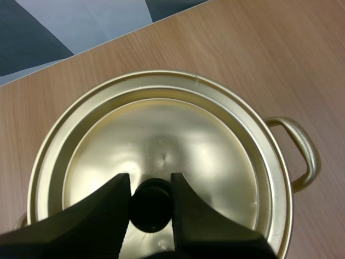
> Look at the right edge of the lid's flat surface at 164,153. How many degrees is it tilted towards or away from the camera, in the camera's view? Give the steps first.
Normal (right, down, forward): x=-0.08, y=-0.11, z=-0.99
Result: Towards by 7 degrees
